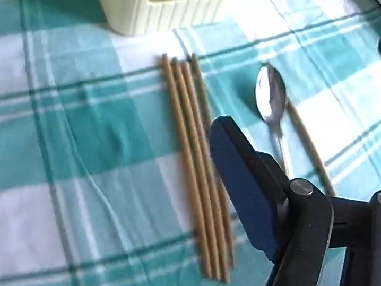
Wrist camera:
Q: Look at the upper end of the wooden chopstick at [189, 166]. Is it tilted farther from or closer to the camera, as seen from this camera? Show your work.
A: Ends: upper [164, 55]; lower [207, 277]
Axis, lower to upper (right, down, forward): [-0.21, -0.92, 0.32]
Result: farther from the camera
